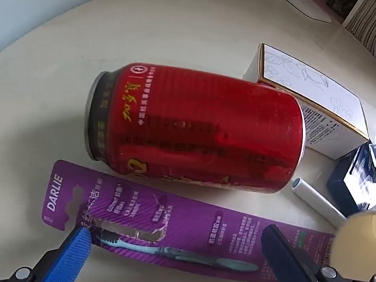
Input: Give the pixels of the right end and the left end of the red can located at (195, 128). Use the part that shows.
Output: (303, 152) and (85, 113)
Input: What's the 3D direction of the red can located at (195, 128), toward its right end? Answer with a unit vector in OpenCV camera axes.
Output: (0.98, 0.17, 0.09)
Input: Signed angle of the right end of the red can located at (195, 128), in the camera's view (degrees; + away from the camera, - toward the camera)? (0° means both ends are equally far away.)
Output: 9
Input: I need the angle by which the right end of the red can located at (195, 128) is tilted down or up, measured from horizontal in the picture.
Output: down by 10 degrees
